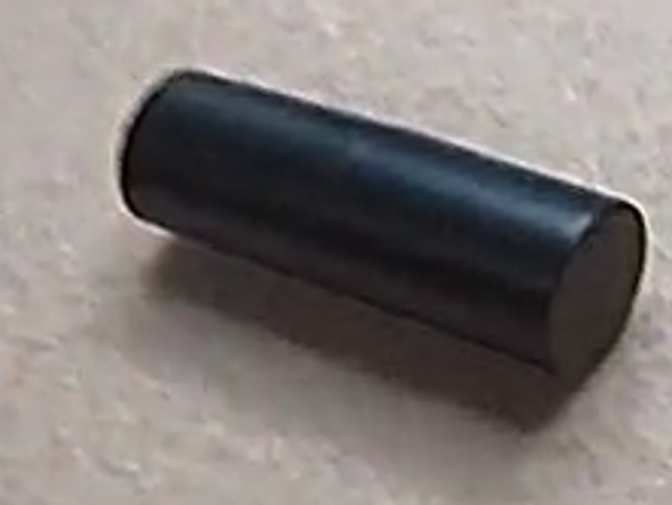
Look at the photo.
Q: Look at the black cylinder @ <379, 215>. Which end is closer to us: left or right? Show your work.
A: Ends: left <126, 128>; right <629, 309>
Axis, right to left (right, down, forward): x=-0.78, y=-0.30, z=0.55
Result: the right end
